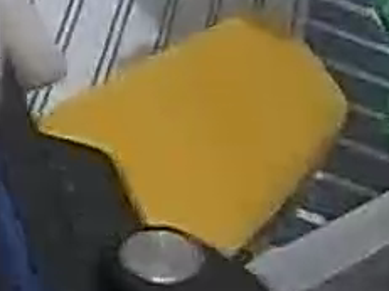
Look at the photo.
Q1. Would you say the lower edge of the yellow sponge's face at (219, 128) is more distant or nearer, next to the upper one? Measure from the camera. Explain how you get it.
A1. Normal (right, down, forward): (0.36, -0.54, -0.76)
Result: Nearer

